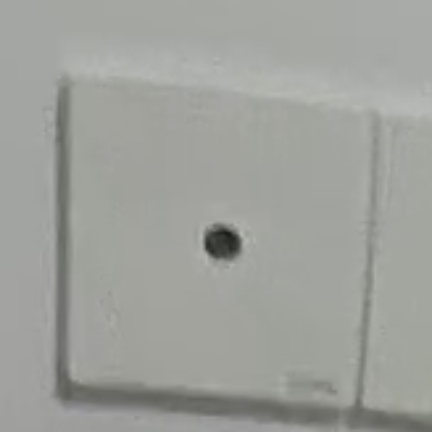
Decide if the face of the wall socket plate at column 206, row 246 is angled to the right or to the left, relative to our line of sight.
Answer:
to the right
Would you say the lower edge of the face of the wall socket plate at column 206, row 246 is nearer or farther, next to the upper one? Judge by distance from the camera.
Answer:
farther
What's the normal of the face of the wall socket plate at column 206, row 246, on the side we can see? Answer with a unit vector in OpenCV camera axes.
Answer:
x=0.27, y=0.22, z=-0.94
